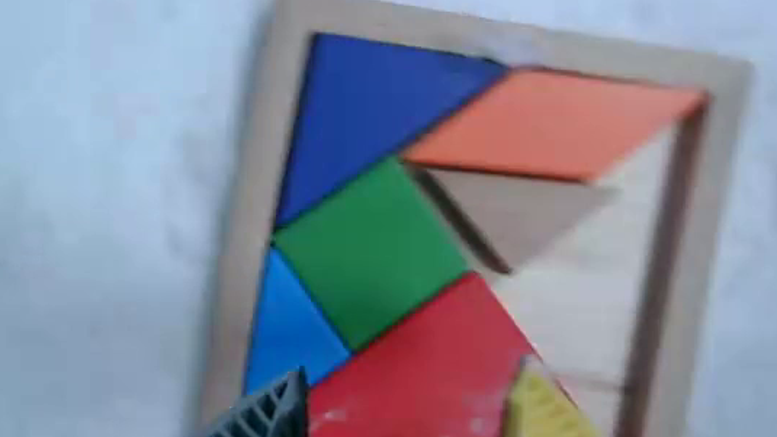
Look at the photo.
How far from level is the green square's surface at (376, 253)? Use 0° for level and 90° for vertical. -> 2 deg.
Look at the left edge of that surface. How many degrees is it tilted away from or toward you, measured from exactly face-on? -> 5 deg toward.
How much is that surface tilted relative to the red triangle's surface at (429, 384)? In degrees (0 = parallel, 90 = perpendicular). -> 1 deg.
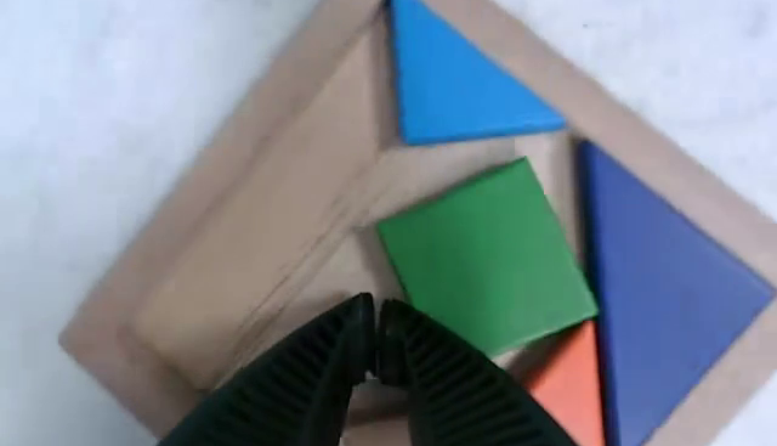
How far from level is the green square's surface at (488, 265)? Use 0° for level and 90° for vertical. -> 2 deg.
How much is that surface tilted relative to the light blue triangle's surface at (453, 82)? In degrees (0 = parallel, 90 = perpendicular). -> 0 deg.
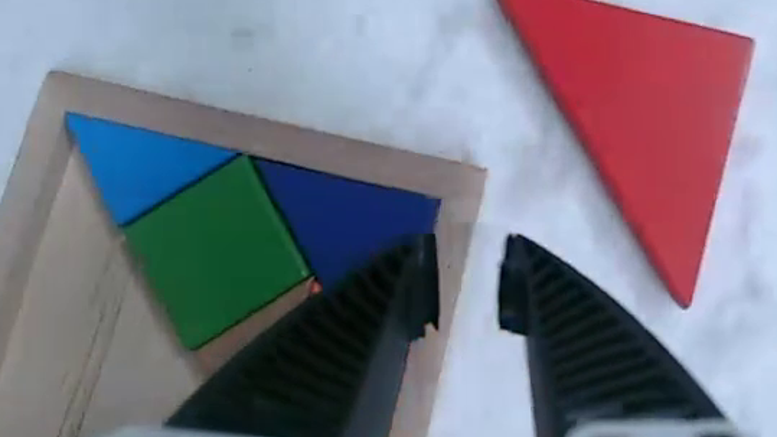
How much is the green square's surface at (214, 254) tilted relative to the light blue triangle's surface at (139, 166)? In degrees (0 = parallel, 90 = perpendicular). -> 1 deg.
